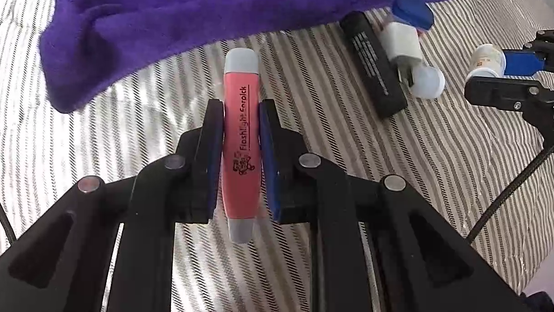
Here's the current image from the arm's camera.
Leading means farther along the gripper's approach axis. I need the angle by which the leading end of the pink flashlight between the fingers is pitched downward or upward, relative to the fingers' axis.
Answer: Up by 47 deg.
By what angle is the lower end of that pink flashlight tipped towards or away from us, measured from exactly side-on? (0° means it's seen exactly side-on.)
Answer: Towards by 6 deg.
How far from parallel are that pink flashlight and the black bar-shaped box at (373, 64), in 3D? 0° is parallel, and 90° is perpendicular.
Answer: 12 deg.
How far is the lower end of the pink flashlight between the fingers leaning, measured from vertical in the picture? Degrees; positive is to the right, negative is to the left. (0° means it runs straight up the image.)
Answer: 0
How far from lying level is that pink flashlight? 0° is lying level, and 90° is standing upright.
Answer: 7 deg.
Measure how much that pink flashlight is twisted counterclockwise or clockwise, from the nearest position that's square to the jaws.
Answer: 0 deg.
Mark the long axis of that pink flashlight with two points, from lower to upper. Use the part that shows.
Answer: (241, 243) and (240, 47)
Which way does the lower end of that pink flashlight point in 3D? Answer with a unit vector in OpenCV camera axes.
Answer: [0.04, 1.00, -0.05]
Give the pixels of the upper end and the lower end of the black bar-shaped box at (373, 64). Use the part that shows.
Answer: (350, 14) and (393, 115)
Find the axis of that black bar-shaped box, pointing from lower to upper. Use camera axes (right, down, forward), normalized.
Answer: [-0.23, -0.97, 0.13]
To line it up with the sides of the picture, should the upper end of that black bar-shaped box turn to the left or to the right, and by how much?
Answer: Turn it right by 23 deg.
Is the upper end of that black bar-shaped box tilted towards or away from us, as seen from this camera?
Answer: Away.
